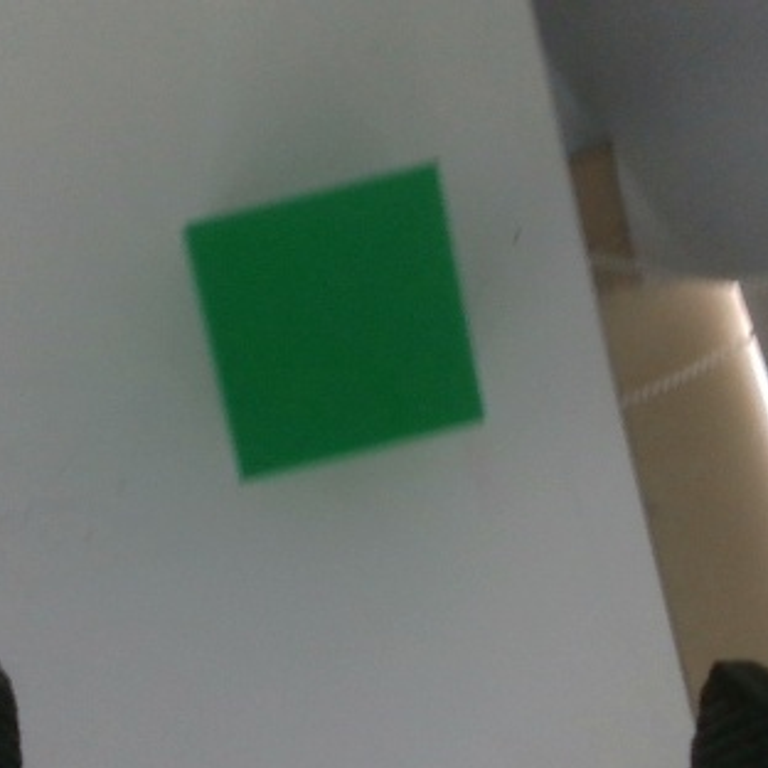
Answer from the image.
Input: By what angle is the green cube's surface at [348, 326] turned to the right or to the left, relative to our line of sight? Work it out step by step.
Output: Normal (right, down, forward): (0.10, 0.10, -0.99)
Result: 4 deg right
